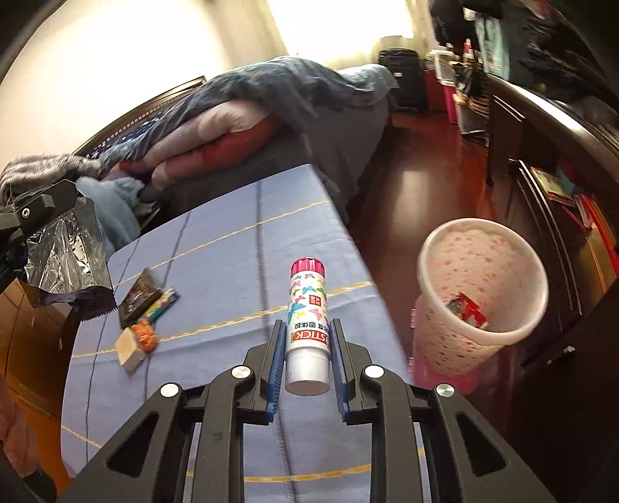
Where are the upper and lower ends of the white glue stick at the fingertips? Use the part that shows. <309, 257> and <308, 396>
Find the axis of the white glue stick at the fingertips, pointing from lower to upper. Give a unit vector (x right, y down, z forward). [0.00, -0.63, 0.78]
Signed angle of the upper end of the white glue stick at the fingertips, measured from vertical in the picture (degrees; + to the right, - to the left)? 1
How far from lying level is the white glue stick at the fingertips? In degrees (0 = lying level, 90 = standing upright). 5 degrees
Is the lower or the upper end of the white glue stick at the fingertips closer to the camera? Lower
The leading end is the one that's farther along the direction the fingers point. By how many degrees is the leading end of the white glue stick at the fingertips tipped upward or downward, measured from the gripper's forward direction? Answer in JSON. {"direction": "up", "degrees": 28}
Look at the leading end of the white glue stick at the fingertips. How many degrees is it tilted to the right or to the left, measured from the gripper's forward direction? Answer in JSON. {"direction": "right", "degrees": 1}
